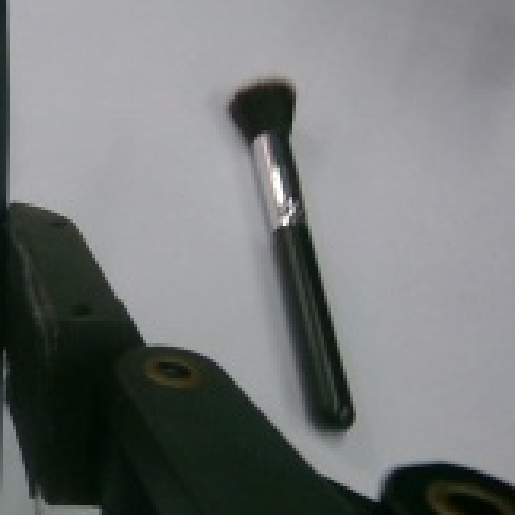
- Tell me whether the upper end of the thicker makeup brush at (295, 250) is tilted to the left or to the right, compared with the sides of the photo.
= Left
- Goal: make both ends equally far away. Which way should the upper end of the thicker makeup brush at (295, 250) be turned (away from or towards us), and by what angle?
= Turn it towards us by 37°
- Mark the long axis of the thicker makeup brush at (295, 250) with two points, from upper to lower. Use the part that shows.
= (255, 83) and (336, 428)
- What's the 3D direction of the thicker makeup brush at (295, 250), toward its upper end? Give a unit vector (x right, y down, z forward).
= [-0.13, -0.81, 0.58]
